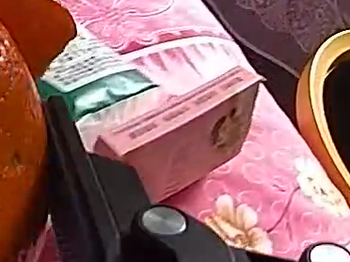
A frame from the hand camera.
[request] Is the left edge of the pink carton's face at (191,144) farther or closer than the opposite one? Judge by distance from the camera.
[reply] Closer
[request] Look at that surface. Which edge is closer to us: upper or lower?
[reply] Upper
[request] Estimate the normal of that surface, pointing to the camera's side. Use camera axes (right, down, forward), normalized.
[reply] [0.68, 0.54, -0.50]
